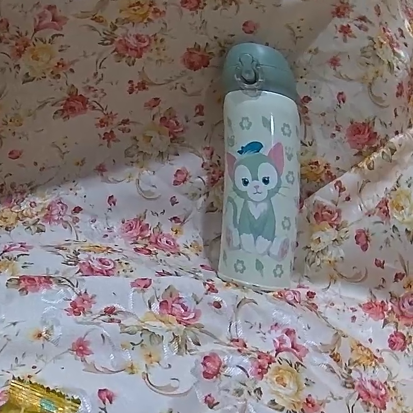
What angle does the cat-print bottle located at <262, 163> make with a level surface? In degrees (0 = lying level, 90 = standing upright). 71°
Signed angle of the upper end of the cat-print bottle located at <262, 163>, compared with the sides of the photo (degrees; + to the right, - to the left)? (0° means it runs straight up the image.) 1
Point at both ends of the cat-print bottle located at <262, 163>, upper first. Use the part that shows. <255, 42> and <252, 285>
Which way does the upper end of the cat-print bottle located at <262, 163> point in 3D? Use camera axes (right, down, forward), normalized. x=0.09, y=-1.00, z=-0.01
